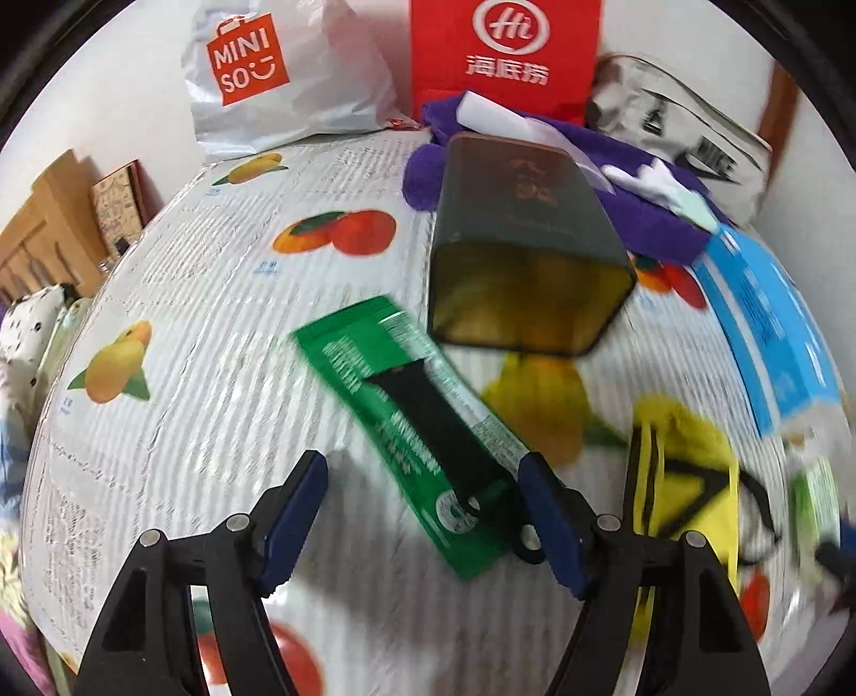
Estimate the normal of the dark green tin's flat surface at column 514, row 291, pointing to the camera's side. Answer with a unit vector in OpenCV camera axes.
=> x=-0.10, y=0.82, z=-0.57
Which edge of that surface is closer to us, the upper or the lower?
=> upper
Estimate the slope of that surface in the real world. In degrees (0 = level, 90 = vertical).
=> 90 deg
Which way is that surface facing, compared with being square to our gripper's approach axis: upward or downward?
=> down
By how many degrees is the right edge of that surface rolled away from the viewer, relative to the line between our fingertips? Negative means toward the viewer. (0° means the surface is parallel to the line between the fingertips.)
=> -6
